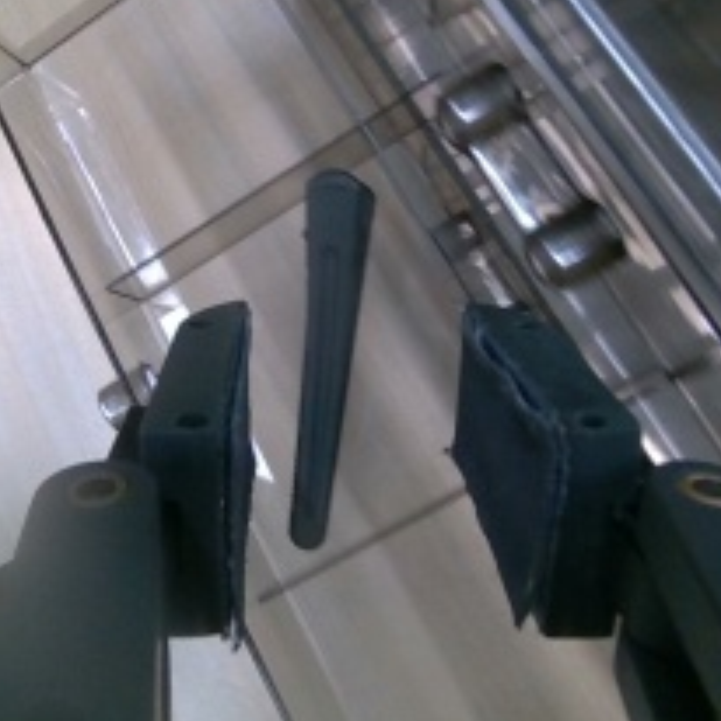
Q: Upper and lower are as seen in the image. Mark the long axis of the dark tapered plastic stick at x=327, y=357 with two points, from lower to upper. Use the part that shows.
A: x=305, y=548 and x=348, y=170
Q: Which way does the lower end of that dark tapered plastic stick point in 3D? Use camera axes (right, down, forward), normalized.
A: x=-0.12, y=0.99, z=0.11
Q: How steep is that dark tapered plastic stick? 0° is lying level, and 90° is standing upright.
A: 12 degrees
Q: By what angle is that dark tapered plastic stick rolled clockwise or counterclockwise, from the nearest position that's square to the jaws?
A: 6 degrees clockwise
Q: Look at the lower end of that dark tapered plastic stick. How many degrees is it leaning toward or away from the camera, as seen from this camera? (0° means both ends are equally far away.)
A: 7 degrees away from the camera
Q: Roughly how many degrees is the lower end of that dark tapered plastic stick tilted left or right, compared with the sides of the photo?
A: 6 degrees left
